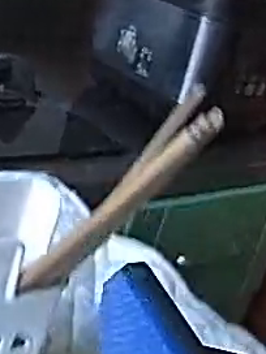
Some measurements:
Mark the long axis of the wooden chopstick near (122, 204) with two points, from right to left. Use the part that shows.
(219, 111) and (21, 293)
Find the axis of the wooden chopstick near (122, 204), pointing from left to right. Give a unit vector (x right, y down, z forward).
x=0.64, y=-0.60, z=-0.48
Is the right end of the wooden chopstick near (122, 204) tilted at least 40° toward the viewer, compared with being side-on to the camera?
no
